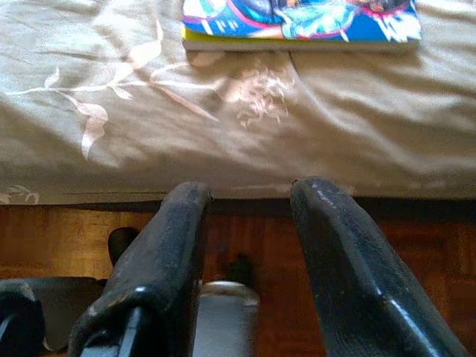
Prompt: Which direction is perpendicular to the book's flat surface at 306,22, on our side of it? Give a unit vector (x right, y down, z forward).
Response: [0.01, -0.11, -0.99]

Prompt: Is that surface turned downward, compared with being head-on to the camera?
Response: No

